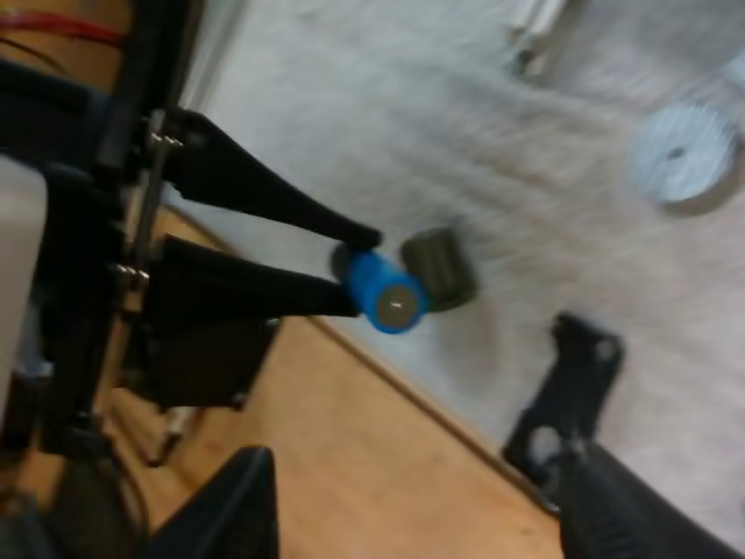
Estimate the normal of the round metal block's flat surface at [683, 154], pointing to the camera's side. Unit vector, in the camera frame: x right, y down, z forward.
(-0.65, -0.19, -0.73)
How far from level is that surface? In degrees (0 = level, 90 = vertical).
2 deg.
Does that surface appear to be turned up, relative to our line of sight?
Yes.
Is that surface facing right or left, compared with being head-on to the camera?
Left.
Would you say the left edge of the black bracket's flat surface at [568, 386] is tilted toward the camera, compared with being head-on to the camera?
No.
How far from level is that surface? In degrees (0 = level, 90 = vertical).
6 deg.
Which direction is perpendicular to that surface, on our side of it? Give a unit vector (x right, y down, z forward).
(-0.57, -0.23, -0.79)
